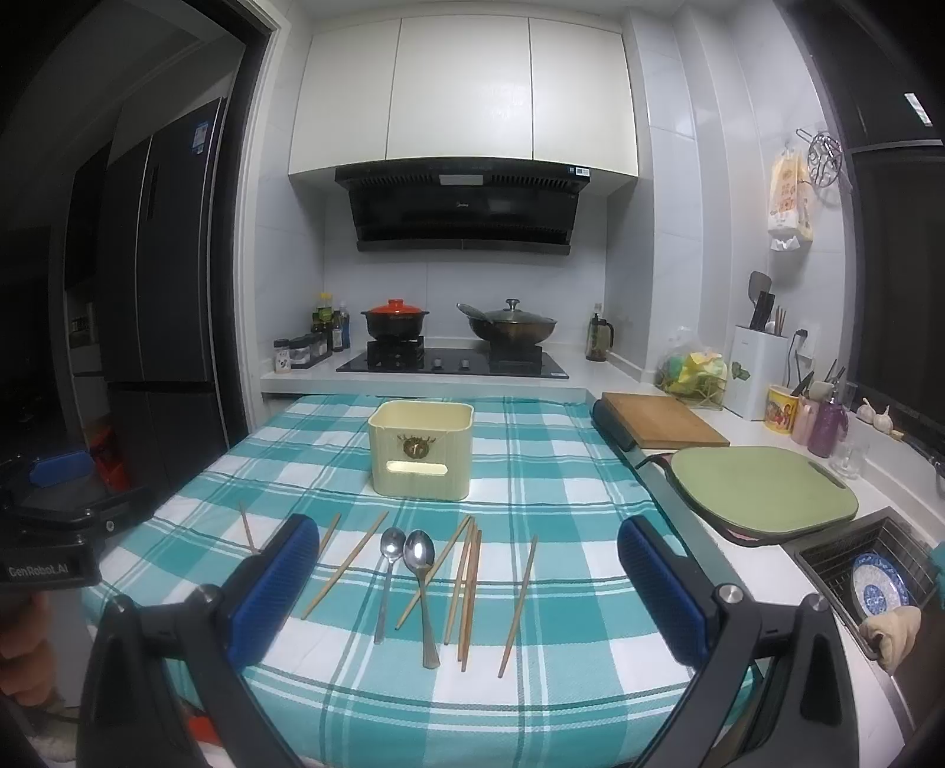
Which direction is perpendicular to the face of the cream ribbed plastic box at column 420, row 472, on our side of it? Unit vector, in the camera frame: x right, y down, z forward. [-0.05, 0.26, -0.96]
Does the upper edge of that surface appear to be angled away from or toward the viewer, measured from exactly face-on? toward
